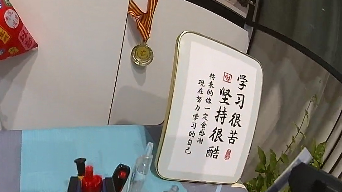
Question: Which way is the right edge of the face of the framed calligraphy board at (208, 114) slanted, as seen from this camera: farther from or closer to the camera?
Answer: Farther from the camera

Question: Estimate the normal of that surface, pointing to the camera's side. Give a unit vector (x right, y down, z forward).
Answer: x=0.34, y=0.03, z=-0.94

